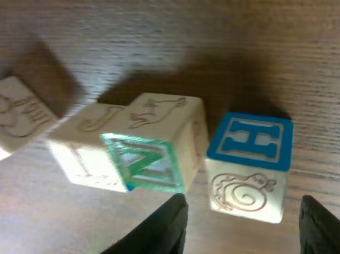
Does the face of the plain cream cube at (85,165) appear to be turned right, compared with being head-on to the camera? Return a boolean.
False
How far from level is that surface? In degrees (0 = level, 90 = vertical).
1 degree
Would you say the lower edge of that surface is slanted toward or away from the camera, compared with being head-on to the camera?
Away from the camera
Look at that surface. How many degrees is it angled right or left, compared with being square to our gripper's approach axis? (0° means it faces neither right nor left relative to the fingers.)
Left by 12 degrees
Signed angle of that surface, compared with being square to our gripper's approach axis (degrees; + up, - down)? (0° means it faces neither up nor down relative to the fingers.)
-11
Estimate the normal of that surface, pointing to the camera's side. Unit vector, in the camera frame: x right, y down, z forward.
(-0.42, 0.60, -0.68)
